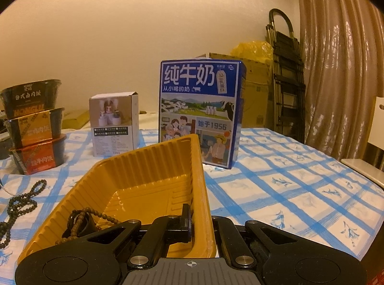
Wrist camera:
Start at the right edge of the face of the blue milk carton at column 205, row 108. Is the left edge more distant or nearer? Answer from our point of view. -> more distant
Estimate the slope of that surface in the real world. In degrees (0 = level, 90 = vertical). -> 88°
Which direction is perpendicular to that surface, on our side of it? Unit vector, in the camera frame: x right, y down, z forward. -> x=-0.41, y=0.22, z=-0.89
